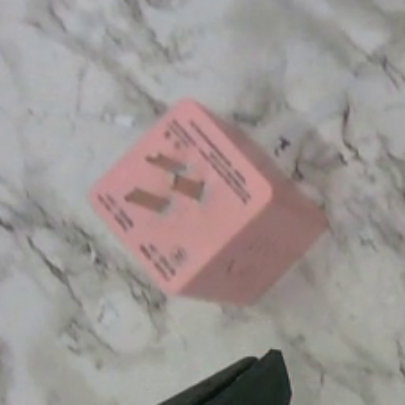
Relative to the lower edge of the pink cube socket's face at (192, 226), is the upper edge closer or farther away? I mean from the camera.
farther away

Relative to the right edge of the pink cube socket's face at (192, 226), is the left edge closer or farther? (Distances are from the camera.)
farther

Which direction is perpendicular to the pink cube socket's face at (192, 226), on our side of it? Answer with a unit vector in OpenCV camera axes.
x=-0.50, y=-0.22, z=-0.84

